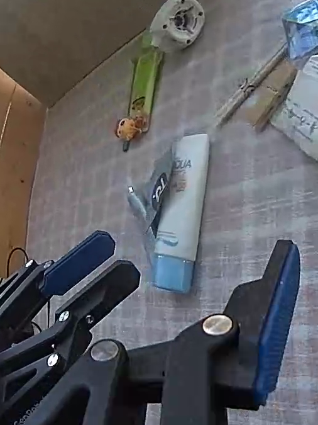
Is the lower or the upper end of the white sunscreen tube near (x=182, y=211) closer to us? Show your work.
Ends: upper (x=197, y=132); lower (x=172, y=291)
Axis, lower to upper (right, down, forward): (0.18, -0.97, 0.14)
Result: lower
